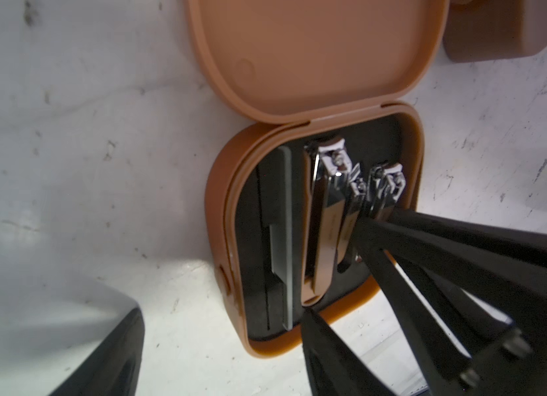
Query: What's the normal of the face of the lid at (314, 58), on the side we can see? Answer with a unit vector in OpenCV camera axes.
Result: (0.53, 0.27, -0.81)
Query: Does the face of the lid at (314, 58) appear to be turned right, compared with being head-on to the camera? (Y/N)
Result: Y
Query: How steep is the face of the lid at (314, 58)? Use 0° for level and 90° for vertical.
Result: 6°
